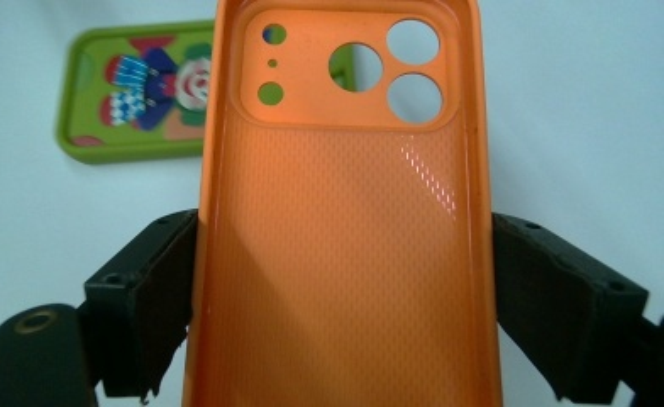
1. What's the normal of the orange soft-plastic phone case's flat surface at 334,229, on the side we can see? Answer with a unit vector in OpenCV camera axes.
x=0.08, y=-0.19, z=-0.98
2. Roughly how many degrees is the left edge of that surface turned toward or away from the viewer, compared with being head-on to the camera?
Toward by 5 degrees.
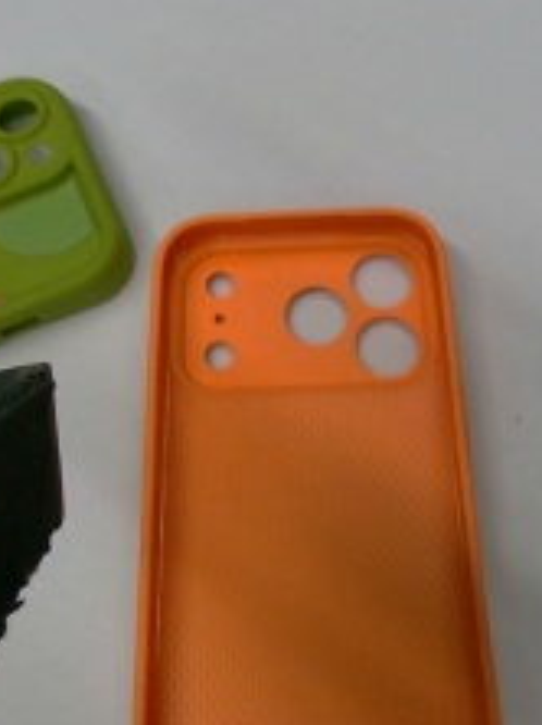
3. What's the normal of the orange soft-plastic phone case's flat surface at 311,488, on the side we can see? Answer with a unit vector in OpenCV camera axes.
x=-0.11, y=-0.35, z=-0.93
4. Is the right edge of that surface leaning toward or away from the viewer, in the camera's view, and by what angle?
Toward by 3 degrees.
